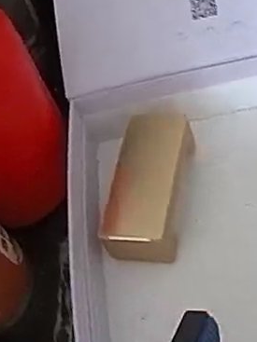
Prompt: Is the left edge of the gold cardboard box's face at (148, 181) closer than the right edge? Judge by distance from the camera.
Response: No.

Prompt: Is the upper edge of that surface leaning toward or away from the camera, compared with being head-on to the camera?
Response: Away.

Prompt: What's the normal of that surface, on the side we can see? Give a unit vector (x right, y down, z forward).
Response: [-0.25, -0.53, -0.81]

